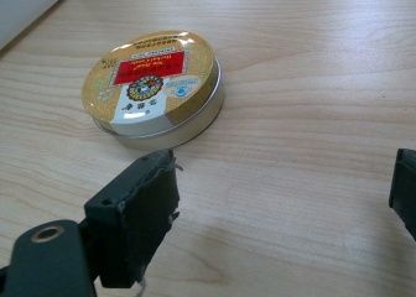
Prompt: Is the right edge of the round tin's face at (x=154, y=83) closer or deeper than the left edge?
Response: Closer.

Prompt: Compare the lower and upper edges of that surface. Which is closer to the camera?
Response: Lower.

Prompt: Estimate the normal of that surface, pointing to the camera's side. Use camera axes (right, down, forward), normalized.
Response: x=-0.29, y=-0.55, z=-0.78

